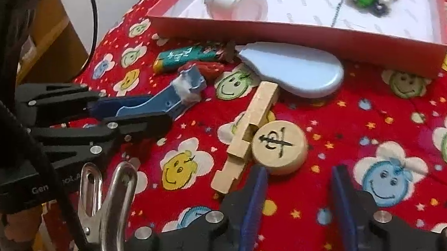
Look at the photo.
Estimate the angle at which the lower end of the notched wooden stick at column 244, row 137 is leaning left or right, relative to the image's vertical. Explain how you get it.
Ends: lower column 220, row 194; upper column 271, row 81
Result: 24 degrees left
